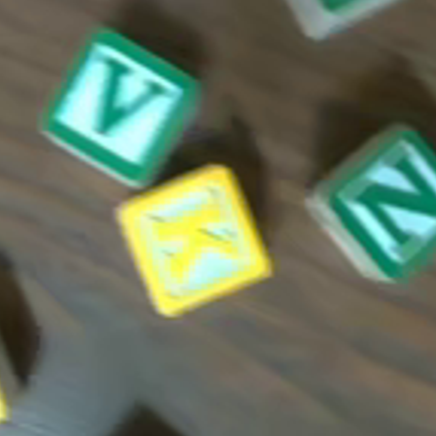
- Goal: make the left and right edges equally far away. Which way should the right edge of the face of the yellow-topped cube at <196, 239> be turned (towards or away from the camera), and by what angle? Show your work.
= Normal (right, down, forward): [0.03, -0.02, -1.00]
Result: Turn it towards the camera by 1 deg
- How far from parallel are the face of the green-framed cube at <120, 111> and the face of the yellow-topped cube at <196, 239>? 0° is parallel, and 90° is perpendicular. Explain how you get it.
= Normal (right, down, forward): [0.04, -0.03, -1.00]
Other normal: [0.03, -0.02, -1.00]
Result: 1 deg
